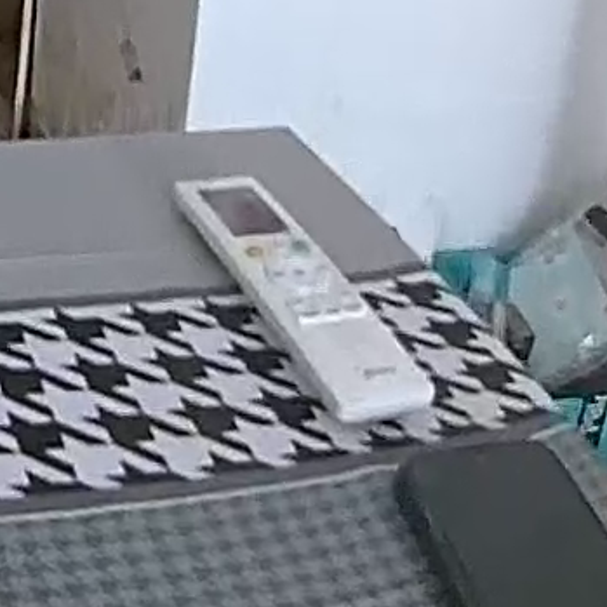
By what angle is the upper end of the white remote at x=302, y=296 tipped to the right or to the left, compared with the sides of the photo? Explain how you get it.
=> Ends: upper x=193, y=167; lower x=405, y=428
Result: 39° left
